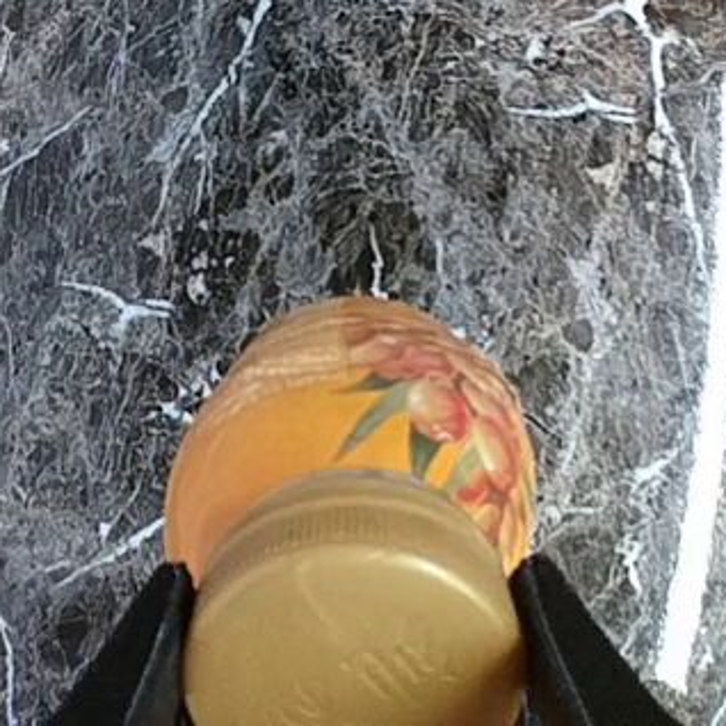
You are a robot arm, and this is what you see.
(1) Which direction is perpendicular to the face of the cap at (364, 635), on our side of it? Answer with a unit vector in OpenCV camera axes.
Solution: [0.01, 0.19, -0.98]
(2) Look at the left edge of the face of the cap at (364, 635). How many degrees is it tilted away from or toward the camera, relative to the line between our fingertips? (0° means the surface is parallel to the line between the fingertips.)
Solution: 0°.
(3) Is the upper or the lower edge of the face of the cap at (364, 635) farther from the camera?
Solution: Lower.
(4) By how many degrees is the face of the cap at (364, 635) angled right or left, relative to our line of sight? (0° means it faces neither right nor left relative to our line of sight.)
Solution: Right by 1°.
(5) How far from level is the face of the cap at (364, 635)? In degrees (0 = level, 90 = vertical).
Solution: 17°.
